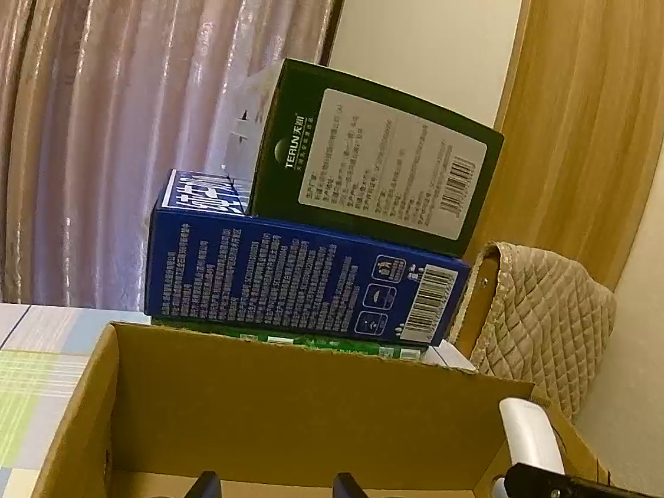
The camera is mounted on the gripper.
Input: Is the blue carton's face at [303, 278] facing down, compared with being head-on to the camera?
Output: yes
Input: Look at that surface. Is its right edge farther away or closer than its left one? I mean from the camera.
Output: farther away
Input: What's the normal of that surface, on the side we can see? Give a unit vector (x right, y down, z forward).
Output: x=0.29, y=0.31, z=-0.90
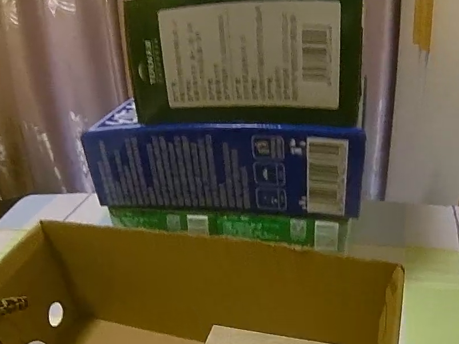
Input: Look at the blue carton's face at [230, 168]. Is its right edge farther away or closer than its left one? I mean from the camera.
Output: closer
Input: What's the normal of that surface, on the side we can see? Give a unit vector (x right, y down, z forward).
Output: x=-0.28, y=0.44, z=-0.85
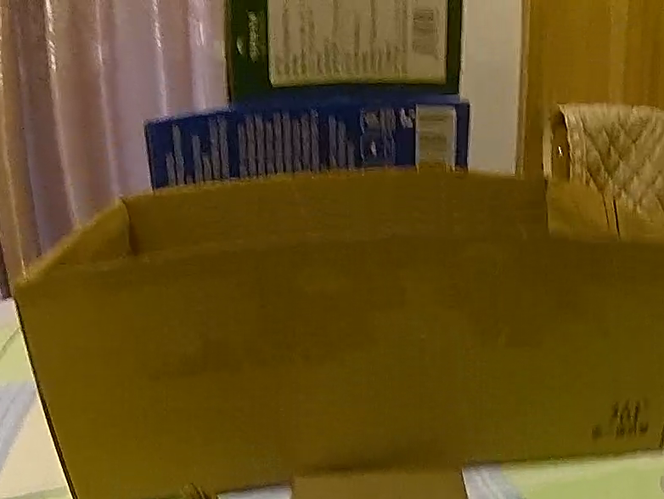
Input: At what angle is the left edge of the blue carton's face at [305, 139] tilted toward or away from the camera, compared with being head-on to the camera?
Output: 7 deg toward
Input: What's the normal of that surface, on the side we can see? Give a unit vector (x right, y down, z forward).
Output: x=0.16, y=0.23, z=-0.96
